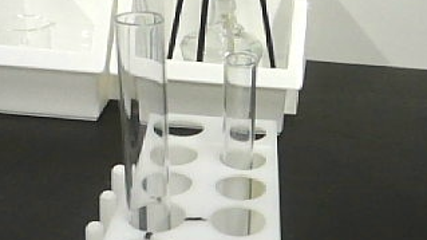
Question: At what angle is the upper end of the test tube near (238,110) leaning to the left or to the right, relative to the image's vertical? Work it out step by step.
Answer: Ends: upper (239,51); lower (238,169)
Result: 1 degree right

